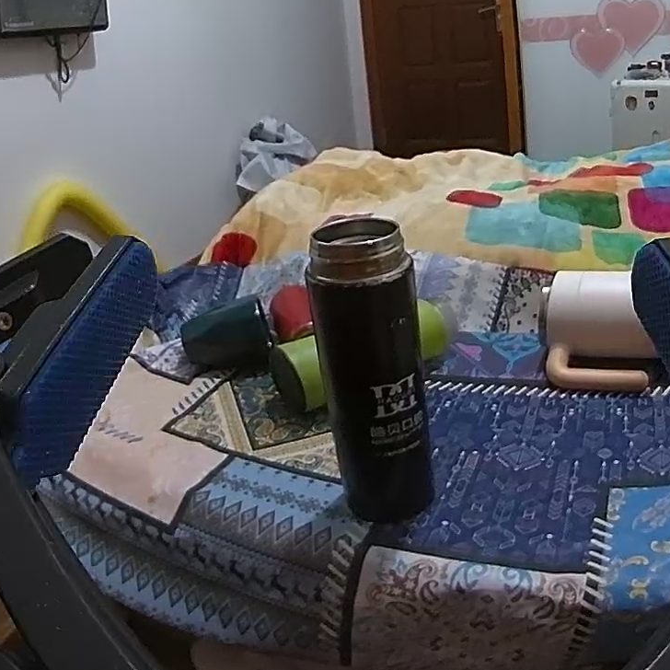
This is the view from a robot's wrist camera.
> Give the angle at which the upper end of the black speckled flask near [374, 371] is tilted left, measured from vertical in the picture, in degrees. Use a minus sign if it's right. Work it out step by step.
Ends: upper [358, 217]; lower [392, 521]
Result: 6
